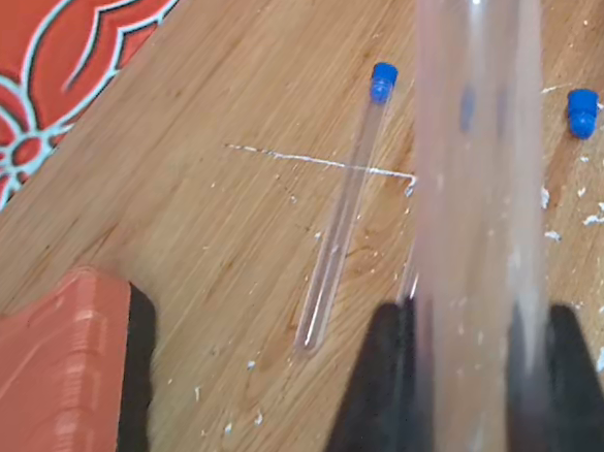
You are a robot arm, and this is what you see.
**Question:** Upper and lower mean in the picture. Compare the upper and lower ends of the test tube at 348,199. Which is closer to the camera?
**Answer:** Lower

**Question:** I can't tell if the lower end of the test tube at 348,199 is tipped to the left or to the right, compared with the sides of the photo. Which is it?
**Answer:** Left

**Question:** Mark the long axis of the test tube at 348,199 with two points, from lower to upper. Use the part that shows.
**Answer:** 304,354 and 387,63

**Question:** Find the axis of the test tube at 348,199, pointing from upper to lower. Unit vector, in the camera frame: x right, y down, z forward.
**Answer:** (-0.28, 0.89, -0.36)

